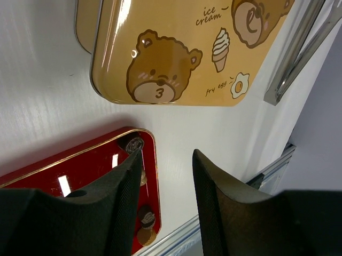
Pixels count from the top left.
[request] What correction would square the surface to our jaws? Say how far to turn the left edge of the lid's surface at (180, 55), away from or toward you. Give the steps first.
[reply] Normal (right, down, forward): [0.59, 0.53, -0.62]
Line between the fingertips: [1.00, 0.00, 0.01]
Result: Turn it away from me by 36°
